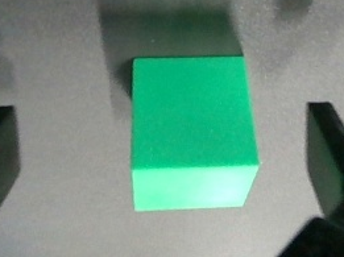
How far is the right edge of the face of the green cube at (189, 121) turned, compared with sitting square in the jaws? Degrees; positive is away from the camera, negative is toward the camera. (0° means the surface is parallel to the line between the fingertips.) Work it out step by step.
Normal (right, down, forward): (0.03, -0.40, -0.92)
Line between the fingertips: (1.00, -0.01, -0.06)
Result: 5
